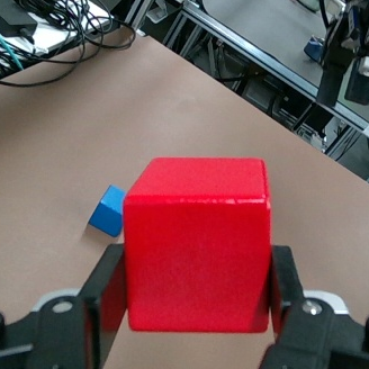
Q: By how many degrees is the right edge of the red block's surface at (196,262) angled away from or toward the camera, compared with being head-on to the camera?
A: 5° toward
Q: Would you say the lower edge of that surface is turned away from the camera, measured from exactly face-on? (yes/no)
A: yes
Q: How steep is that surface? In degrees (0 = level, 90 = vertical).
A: 71°
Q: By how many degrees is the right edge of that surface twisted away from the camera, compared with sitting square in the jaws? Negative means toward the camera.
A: -1
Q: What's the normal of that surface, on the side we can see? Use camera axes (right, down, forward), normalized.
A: [-0.11, 0.26, -0.96]
